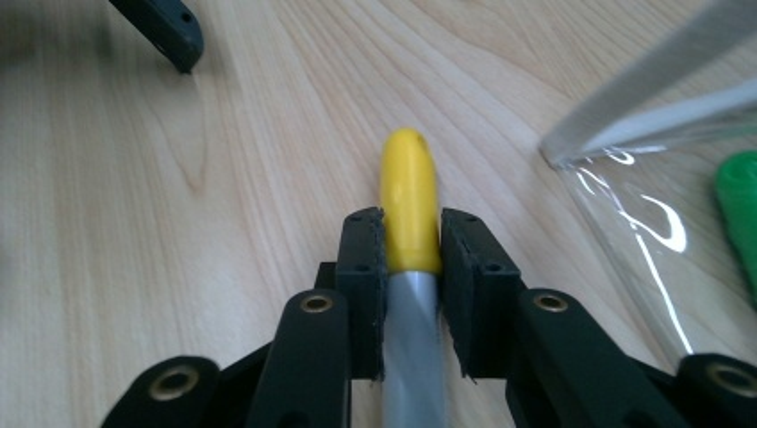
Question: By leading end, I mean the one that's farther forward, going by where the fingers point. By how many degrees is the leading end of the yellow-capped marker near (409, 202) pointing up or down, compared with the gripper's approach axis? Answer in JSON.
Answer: {"direction": "up", "degrees": 45}

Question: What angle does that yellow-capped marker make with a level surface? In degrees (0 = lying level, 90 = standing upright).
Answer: 1 deg

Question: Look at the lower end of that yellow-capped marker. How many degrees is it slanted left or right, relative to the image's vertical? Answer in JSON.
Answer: {"direction": "right", "degrees": 2}

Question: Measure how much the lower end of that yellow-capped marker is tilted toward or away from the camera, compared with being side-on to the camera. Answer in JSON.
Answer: {"direction": "toward", "degrees": 30}

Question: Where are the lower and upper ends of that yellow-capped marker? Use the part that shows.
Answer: (412, 274) and (406, 128)

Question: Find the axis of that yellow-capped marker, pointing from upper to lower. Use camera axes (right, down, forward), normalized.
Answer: (0.00, 0.89, -0.46)

